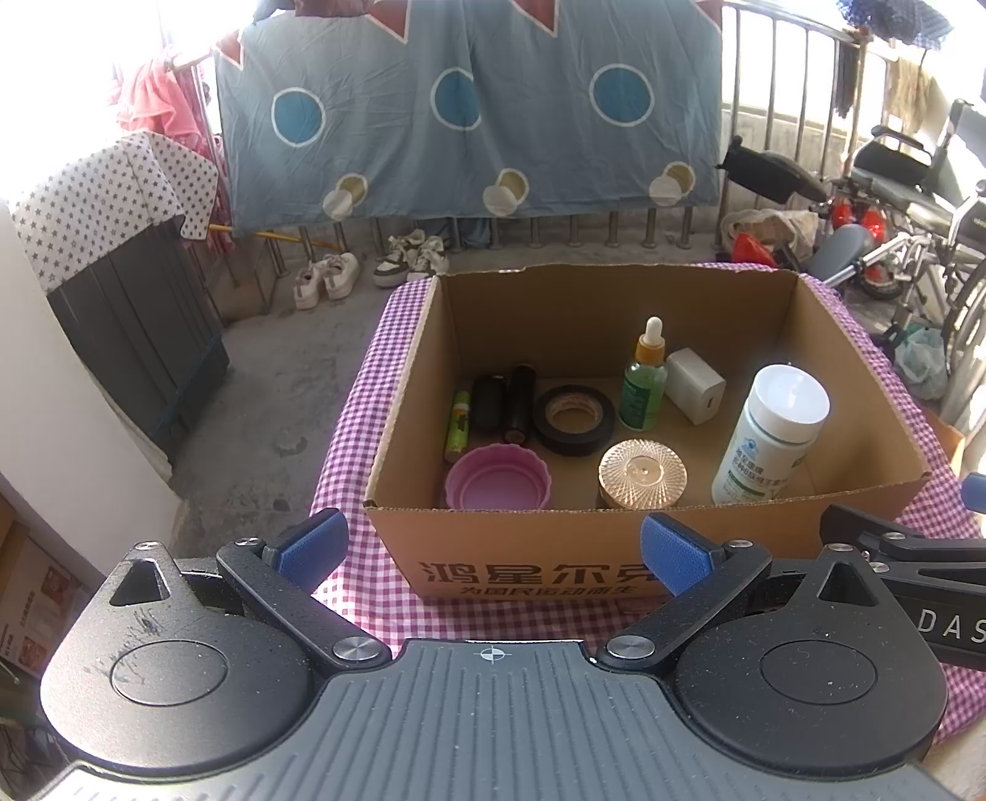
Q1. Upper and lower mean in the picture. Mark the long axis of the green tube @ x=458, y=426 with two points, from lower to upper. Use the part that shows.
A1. x=453, y=463 and x=463, y=389

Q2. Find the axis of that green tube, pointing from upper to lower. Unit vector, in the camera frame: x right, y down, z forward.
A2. x=-0.06, y=0.73, z=-0.68

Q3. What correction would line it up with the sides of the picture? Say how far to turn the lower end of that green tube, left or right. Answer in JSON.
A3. {"turn": "right", "degrees": 8}

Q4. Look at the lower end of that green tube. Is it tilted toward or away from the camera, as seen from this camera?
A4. toward

